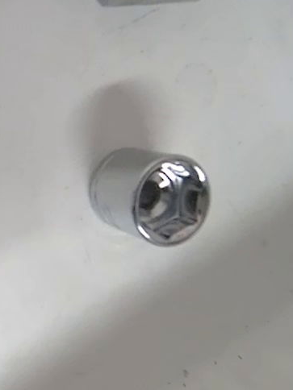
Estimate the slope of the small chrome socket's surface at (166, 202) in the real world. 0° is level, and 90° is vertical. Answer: 9°.
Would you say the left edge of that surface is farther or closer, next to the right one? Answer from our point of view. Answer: Closer.
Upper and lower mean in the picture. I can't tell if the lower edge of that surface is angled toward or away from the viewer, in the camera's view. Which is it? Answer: Away from the viewer.
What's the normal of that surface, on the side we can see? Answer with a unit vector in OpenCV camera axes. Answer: [0.42, 0.12, -0.90]
